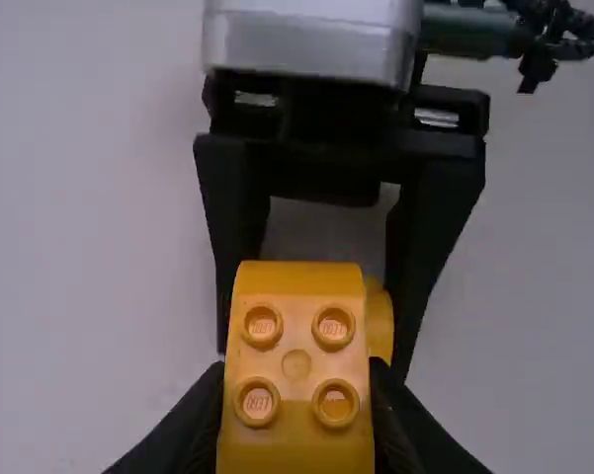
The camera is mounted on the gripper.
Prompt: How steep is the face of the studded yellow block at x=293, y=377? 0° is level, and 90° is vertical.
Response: 8°

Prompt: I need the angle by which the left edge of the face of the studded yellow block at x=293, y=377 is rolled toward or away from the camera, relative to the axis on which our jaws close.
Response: 1° toward

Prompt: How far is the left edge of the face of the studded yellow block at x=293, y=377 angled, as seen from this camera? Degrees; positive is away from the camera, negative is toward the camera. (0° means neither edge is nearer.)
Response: 0

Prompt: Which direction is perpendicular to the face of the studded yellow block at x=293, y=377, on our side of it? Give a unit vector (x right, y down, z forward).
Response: (0.01, -0.44, -0.90)

